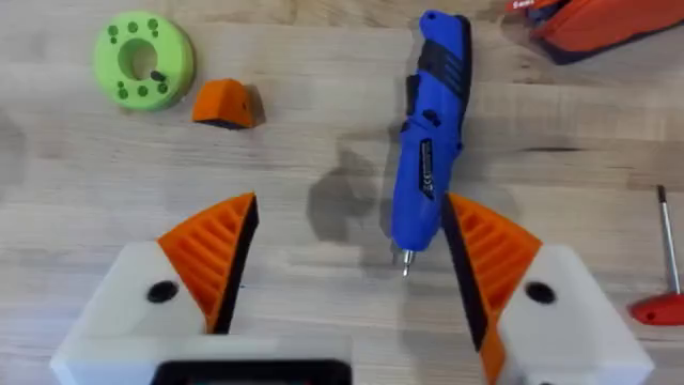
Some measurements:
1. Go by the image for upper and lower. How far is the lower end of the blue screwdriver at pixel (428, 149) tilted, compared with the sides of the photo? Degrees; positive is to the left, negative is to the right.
11
